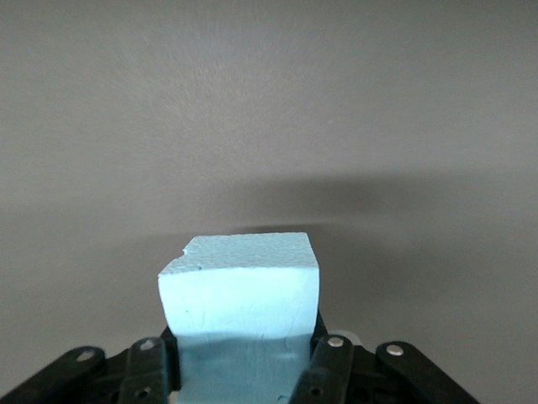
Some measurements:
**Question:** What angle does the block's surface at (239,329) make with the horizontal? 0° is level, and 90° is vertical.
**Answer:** 1 deg

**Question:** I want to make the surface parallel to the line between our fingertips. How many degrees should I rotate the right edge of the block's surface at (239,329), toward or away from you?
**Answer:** 0 deg

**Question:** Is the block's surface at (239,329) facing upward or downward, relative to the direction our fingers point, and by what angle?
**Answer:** down by 5 deg

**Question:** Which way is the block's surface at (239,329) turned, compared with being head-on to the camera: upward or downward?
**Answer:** down

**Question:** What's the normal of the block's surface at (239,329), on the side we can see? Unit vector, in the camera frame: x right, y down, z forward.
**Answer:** (0.00, 0.16, -0.99)

